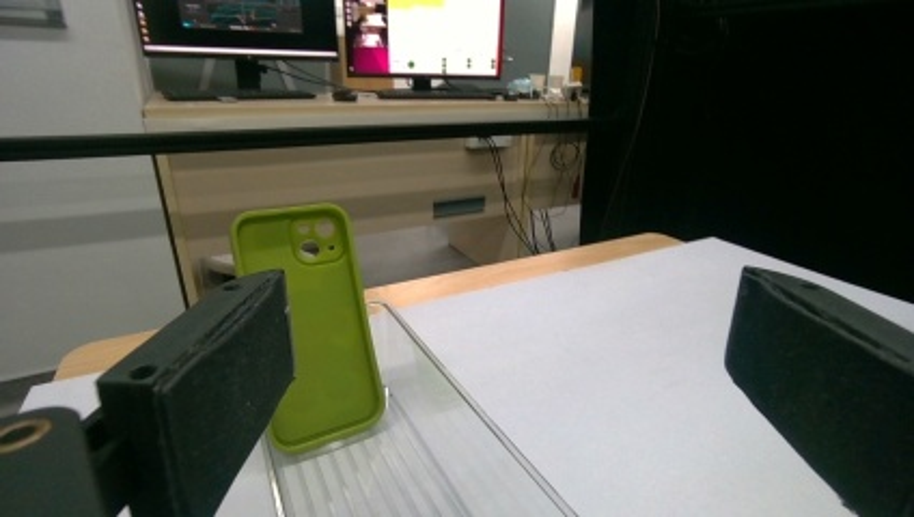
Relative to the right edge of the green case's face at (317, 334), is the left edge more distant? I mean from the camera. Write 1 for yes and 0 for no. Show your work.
Normal (right, down, forward): x=0.42, y=-0.12, z=-0.90
Result: 0
